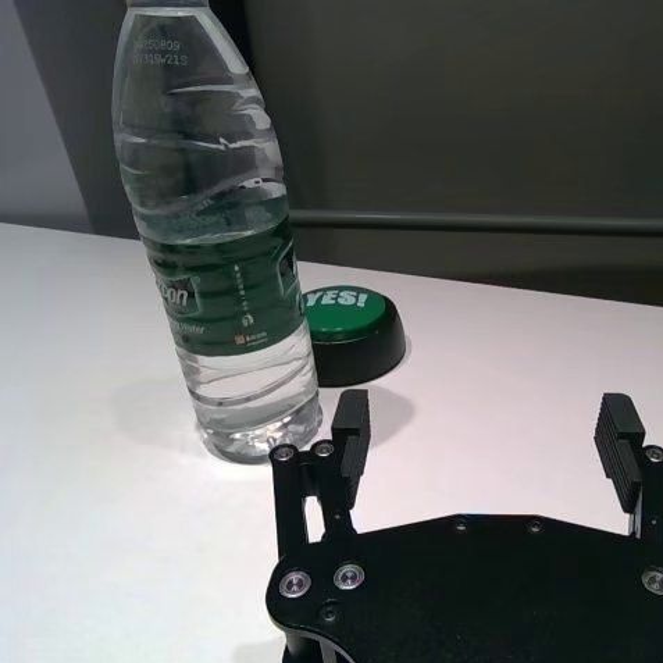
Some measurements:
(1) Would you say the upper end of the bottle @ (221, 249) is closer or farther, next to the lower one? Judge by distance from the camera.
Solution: Closer.
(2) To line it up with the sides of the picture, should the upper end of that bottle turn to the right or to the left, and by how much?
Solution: Turn it to the right by 12 degrees.
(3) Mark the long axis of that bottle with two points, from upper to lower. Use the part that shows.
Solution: (168, 0) and (267, 459)
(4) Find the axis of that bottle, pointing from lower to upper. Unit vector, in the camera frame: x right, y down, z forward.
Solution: (-0.10, -0.87, -0.48)
